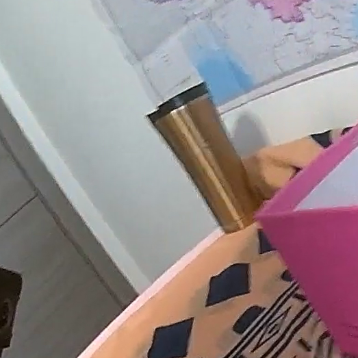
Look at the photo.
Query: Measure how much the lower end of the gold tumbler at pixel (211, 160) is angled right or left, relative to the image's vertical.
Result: 30 degrees right
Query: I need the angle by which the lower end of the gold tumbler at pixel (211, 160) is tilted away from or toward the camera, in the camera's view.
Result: 11 degrees away from the camera
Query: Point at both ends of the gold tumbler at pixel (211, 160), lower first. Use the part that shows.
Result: (248, 225) and (174, 96)
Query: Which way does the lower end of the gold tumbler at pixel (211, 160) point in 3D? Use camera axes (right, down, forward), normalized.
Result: (0.52, 0.83, 0.19)
